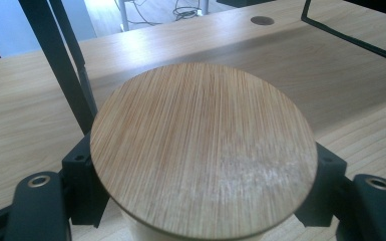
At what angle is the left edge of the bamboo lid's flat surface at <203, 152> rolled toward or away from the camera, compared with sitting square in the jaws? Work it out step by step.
Normal (right, down, forward): [0.06, -0.66, -0.75]
Line between the fingertips: [1.00, 0.01, 0.09]
Result: 1° away
